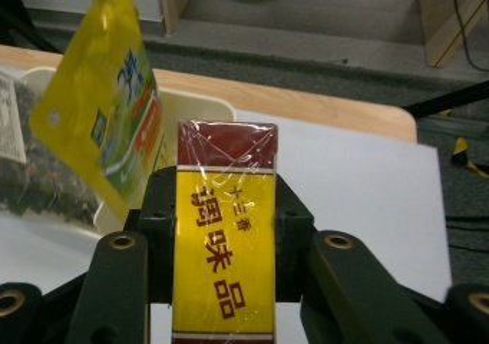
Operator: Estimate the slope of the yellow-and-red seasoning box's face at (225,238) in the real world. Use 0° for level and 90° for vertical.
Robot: 25 degrees
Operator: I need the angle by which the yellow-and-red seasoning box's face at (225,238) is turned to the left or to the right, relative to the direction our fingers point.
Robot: To the left by 2 degrees
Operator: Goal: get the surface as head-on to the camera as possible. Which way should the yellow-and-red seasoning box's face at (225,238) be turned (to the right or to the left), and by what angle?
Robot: Turn it to the left by 6 degrees
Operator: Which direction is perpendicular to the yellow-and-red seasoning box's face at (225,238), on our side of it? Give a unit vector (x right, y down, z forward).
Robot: (0.17, -0.14, -0.98)
